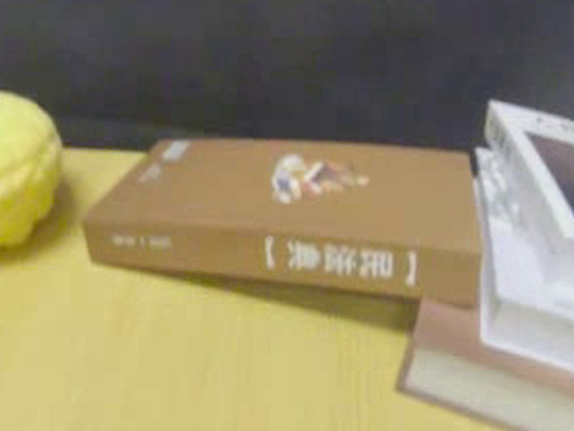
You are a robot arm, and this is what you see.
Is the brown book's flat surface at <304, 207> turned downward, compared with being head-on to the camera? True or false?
False
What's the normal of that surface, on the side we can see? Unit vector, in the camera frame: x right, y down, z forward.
x=-0.06, y=-0.88, z=-0.47
